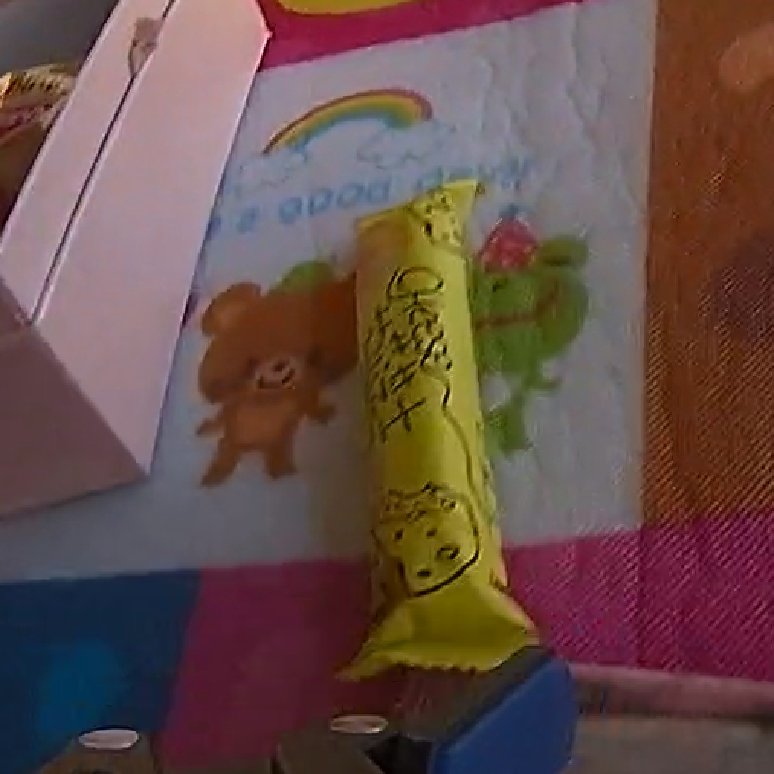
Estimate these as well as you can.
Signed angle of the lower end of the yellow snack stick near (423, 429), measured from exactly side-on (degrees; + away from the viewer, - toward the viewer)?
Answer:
-43
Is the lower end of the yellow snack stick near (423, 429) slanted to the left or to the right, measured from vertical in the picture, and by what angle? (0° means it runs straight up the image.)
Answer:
5° to the right
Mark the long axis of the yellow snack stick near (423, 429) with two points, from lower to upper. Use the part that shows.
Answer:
(452, 673) and (409, 184)
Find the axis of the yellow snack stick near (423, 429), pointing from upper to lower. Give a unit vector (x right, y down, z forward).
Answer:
[0.04, 0.73, -0.68]
